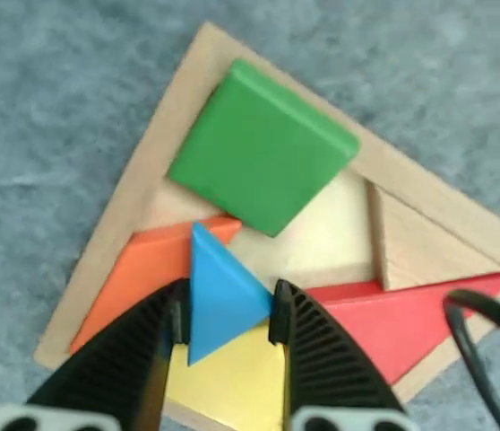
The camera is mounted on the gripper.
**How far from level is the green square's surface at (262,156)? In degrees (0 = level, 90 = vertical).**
15°

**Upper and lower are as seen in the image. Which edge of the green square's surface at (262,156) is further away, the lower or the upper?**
lower

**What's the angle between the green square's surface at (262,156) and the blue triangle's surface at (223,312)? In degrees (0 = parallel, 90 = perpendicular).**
21°

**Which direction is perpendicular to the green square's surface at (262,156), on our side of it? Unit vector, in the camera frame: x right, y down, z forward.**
(-0.08, 0.63, -0.77)

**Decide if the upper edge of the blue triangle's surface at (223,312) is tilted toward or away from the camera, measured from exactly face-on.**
toward

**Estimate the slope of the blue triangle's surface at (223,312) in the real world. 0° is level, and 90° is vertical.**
8°

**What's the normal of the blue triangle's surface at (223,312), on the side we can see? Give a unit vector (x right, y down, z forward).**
(0.03, 0.33, -0.94)

